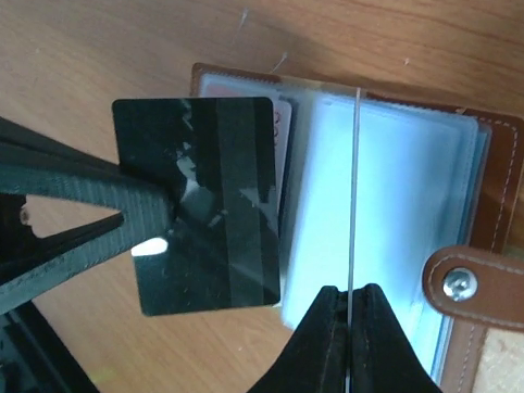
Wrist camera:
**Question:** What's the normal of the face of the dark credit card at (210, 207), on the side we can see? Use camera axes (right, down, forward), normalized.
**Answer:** (-0.04, 0.27, -0.96)

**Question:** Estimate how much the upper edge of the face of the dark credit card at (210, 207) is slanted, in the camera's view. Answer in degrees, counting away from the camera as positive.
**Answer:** -17

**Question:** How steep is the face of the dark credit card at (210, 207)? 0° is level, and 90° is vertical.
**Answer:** 43 deg.

